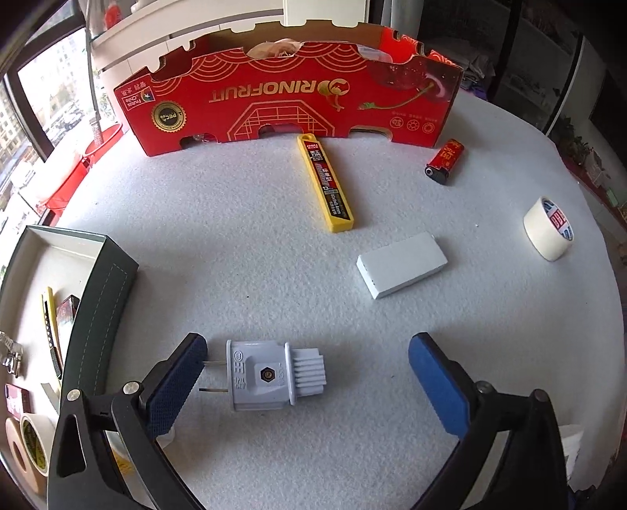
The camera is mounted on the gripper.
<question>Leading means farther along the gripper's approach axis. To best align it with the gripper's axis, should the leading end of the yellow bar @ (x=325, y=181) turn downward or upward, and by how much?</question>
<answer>Turn it down by 48°.</answer>
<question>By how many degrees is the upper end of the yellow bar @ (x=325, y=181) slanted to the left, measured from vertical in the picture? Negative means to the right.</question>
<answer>22</answer>
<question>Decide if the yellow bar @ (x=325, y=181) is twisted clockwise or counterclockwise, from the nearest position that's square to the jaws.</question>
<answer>CCW.</answer>
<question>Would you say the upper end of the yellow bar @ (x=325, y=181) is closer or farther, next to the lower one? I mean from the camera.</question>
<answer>Farther.</answer>
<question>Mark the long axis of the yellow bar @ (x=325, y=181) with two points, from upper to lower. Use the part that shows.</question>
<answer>(x=305, y=132) and (x=344, y=231)</answer>
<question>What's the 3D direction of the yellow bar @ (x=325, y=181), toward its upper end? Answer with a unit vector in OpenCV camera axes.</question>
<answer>(-0.23, -0.85, 0.47)</answer>
